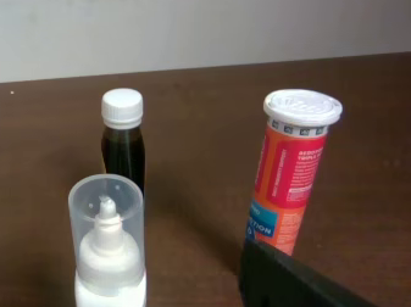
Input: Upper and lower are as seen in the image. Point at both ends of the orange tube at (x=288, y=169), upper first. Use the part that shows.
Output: (x=309, y=90) and (x=268, y=248)
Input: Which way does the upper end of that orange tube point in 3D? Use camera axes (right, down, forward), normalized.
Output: x=0.09, y=-0.80, z=-0.60
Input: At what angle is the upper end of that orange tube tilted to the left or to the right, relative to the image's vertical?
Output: to the right by 14 degrees
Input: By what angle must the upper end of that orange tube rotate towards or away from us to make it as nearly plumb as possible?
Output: turn it away from us by 3 degrees
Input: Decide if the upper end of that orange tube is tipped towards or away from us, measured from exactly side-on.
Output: towards us
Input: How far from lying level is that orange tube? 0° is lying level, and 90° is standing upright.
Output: 87 degrees
